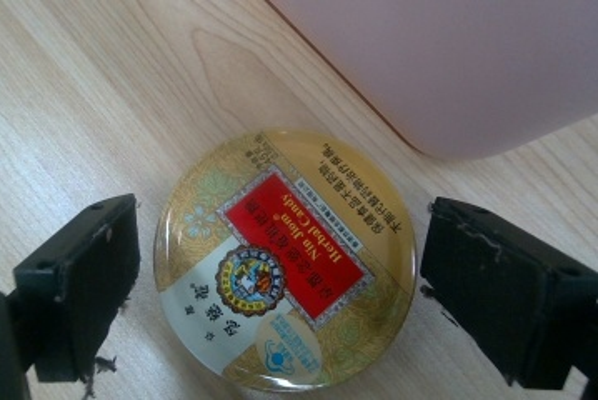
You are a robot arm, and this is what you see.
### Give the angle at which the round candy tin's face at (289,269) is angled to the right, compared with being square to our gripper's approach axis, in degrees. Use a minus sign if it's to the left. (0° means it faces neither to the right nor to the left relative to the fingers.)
-2

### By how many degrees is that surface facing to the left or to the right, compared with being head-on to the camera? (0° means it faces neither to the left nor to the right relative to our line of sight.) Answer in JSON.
{"direction": "right", "degrees": 5}

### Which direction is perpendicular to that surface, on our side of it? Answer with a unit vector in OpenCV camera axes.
[0.12, -0.20, -0.97]

